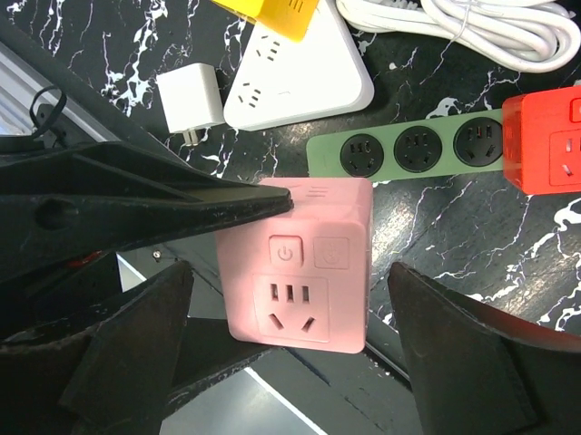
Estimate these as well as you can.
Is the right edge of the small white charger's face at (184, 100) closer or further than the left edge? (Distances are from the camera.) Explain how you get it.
Normal (right, down, forward): x=-0.34, y=0.25, z=-0.91
Result: Closer.
